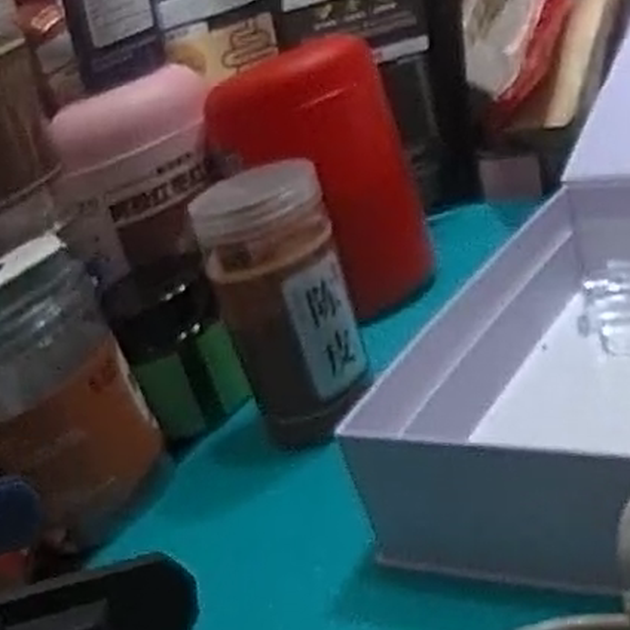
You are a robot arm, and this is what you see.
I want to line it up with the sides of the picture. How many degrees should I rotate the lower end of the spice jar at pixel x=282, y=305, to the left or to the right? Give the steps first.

Ends: lower x=331, y=436; upper x=240, y=173
Result: turn it 19° left

